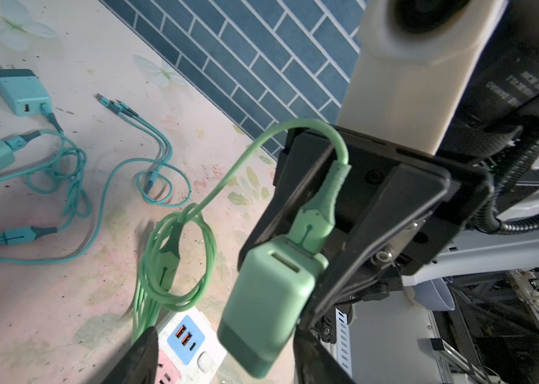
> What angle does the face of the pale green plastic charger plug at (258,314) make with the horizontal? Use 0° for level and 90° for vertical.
73°
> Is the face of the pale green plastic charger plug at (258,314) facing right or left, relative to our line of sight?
left
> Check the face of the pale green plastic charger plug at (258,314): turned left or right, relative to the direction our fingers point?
left
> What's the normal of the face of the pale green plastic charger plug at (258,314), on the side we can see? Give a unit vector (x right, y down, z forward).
(-0.33, 0.01, -0.94)
